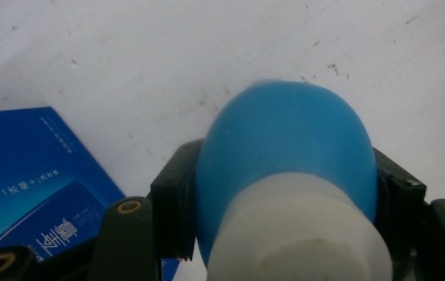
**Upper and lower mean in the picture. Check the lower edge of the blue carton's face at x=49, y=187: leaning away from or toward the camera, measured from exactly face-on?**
Toward.

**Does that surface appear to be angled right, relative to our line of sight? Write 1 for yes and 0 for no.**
1

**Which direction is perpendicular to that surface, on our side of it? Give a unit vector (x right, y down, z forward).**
x=0.82, y=-0.54, z=-0.19

